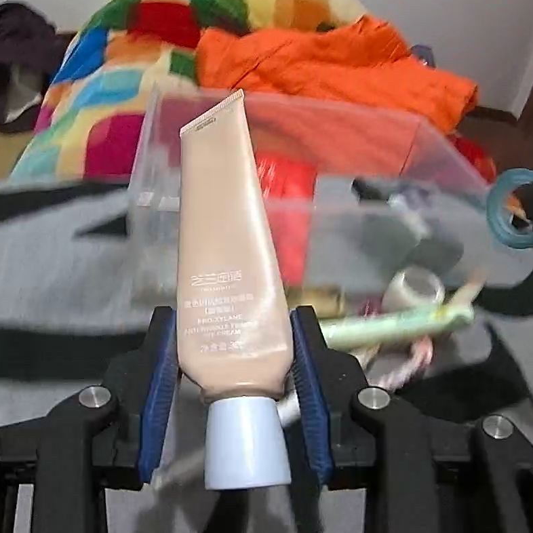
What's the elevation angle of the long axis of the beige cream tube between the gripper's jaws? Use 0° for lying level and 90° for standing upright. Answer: 11°
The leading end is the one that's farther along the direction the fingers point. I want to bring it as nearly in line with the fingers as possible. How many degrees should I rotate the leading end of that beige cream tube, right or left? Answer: Turn it 5° right
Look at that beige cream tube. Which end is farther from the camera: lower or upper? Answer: The upper end
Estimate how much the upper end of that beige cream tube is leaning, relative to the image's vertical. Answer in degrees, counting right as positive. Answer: -5
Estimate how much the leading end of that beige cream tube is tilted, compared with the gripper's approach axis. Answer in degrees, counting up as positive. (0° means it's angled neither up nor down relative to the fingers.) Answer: 34
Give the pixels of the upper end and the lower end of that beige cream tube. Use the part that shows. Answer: (214, 93) and (247, 488)
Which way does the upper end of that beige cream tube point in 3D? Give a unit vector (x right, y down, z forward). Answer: (-0.12, -0.83, 0.55)
